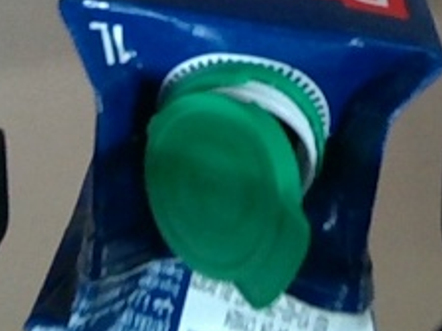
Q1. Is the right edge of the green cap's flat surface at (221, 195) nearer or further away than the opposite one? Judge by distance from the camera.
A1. Nearer

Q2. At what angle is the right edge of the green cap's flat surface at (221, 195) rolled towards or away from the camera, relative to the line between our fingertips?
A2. 14° towards

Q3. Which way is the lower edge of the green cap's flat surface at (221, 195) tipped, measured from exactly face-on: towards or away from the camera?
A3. Away

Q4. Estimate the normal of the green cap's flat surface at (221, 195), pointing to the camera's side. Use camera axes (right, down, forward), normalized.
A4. (-0.30, 0.39, -0.87)

